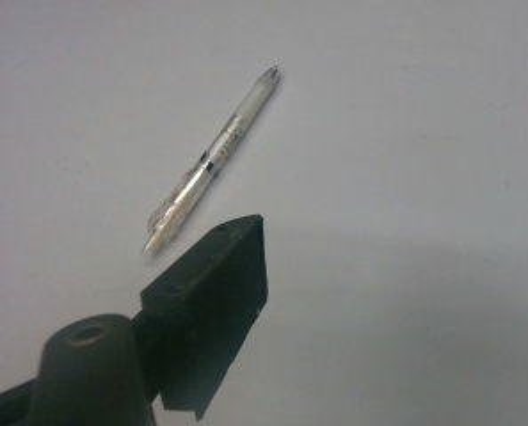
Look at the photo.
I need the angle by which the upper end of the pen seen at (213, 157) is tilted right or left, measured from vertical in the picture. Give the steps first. Ends: upper (280, 69); lower (142, 252)
Result: 37 degrees right
